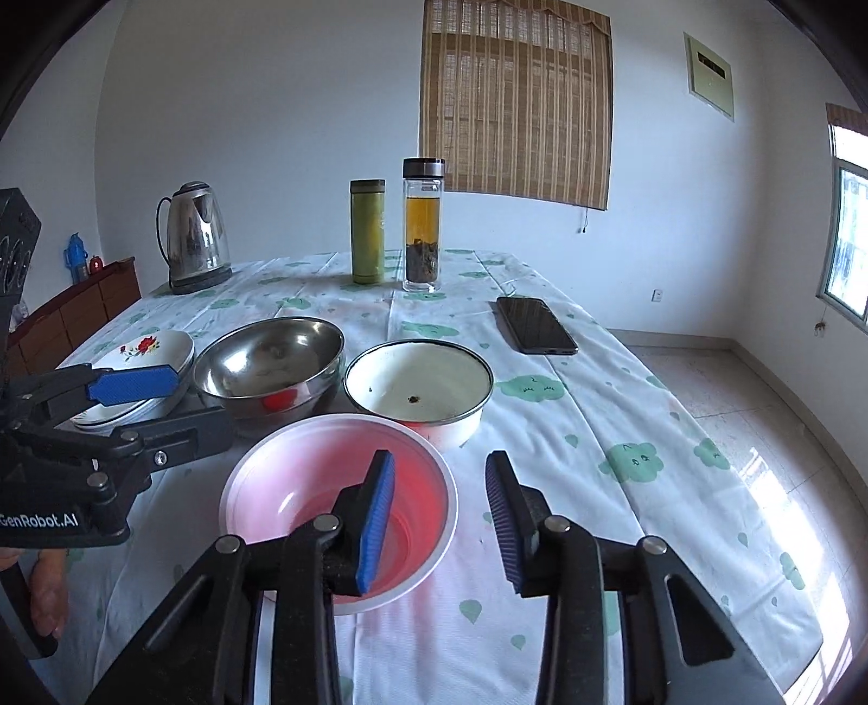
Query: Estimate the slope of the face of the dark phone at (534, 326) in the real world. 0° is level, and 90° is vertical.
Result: 1°
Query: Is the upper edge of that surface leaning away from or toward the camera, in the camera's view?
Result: away
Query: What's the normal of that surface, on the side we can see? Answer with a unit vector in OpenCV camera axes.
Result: (0.02, -0.86, -0.51)
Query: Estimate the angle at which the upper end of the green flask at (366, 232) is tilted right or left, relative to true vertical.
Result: 1° right
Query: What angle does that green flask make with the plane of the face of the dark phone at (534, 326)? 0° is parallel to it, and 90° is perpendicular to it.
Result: 87°
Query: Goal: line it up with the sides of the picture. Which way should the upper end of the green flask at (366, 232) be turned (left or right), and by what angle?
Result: turn it 1° right
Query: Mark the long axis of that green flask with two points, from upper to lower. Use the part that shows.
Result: (366, 179) and (367, 285)
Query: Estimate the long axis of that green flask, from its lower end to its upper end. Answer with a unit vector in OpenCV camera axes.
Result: (0.03, -0.89, -0.45)
